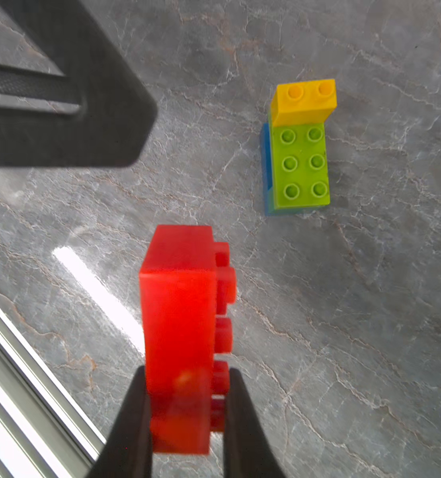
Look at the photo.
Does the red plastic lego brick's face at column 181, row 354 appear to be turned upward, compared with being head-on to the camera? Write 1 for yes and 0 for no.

0

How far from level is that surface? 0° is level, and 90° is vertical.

20°

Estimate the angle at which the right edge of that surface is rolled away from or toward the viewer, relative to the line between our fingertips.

toward the viewer by 3°

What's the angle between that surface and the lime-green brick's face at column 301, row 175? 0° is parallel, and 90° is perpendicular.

18°

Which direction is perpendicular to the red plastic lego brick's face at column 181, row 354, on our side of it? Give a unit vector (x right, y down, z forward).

x=0.06, y=0.31, z=-0.95

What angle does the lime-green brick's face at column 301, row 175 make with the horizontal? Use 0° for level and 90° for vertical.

2°

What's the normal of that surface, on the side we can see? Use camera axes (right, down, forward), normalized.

x=0.01, y=0.01, z=-1.00

